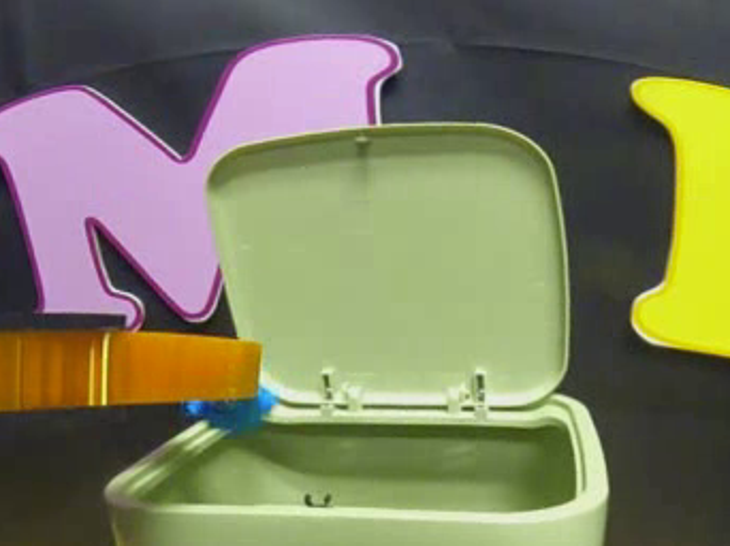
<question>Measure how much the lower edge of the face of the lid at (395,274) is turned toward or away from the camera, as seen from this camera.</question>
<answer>Away from the camera by 5°.</answer>
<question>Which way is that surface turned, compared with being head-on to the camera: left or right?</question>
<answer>Left.</answer>
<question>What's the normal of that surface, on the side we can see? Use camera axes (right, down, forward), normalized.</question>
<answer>x=-0.25, y=0.08, z=-0.96</answer>
